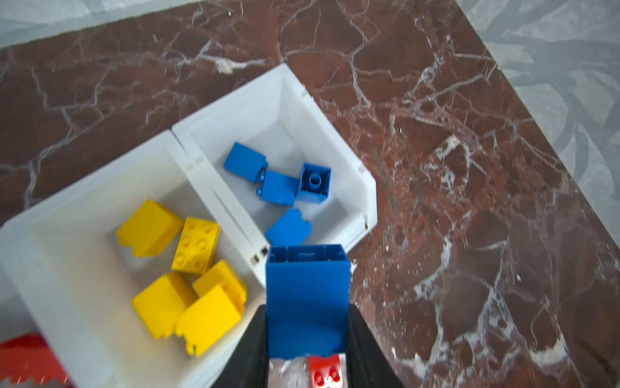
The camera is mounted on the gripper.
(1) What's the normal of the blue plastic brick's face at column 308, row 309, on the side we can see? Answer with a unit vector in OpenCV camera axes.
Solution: (0.10, 0.15, -0.98)
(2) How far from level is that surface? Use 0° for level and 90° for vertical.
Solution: 22°
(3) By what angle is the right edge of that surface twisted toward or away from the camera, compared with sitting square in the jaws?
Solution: away by 5°
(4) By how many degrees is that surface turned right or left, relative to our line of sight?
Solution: right by 7°
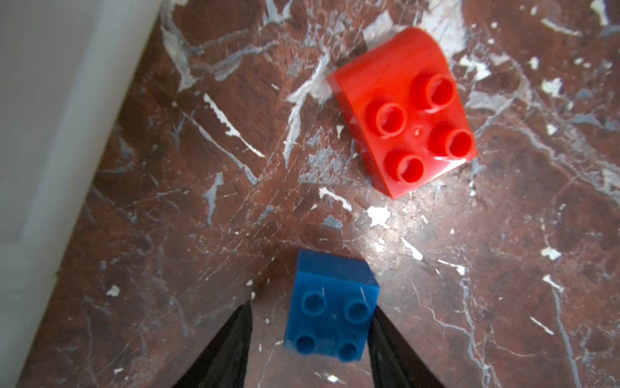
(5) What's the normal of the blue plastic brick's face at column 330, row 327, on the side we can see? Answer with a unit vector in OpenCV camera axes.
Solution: (-0.02, 0.10, -0.99)
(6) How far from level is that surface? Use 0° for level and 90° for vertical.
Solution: 6°
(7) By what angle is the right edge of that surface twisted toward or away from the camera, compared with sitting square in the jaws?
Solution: toward by 2°
